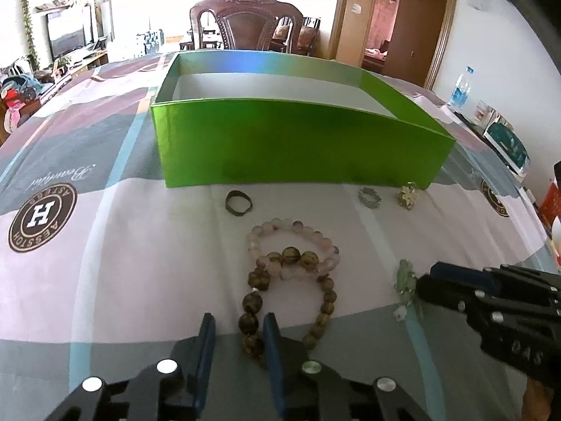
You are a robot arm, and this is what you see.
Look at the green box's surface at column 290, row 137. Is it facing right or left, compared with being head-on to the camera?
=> Right
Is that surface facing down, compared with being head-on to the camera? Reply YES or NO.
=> YES
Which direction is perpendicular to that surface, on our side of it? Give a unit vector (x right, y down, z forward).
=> (0.22, 0.74, -0.64)
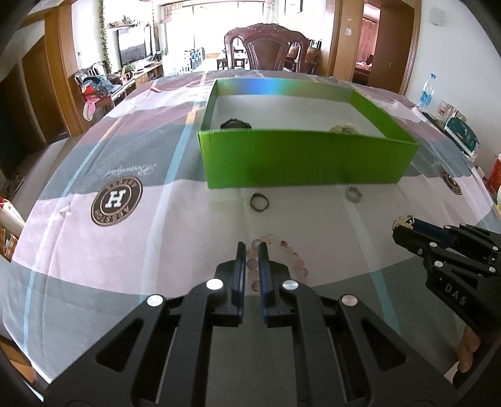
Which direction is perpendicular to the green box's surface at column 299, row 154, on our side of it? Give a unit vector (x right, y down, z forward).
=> (0.08, 0.78, -0.62)
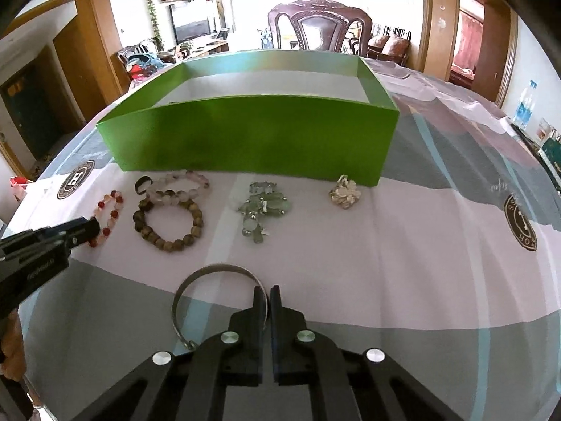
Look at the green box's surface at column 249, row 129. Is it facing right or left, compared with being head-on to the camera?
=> Left
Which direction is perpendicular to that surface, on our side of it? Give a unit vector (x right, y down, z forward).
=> (-0.17, 0.78, -0.61)
